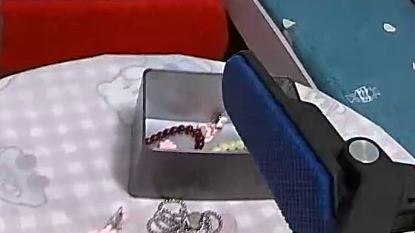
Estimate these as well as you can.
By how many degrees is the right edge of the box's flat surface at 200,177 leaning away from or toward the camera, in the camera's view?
8° away
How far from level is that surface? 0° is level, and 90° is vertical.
90°
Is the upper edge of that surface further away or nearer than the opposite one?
Nearer
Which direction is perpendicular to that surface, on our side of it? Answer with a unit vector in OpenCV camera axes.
x=0.11, y=0.73, z=-0.68
